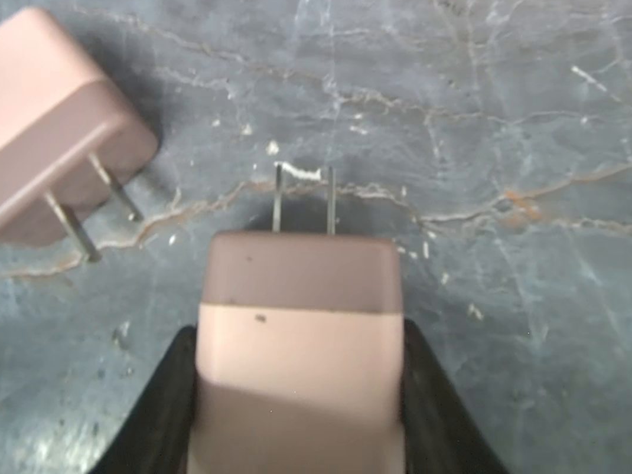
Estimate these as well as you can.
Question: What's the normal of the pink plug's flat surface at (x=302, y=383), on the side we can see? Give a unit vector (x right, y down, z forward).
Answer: [0.03, 0.04, -1.00]

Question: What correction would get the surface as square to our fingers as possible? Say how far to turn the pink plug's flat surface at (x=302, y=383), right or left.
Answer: turn it right by 1°

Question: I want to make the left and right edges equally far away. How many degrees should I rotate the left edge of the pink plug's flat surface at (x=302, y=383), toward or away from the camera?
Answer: 0°

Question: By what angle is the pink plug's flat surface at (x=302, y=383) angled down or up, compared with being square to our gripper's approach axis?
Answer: up by 40°

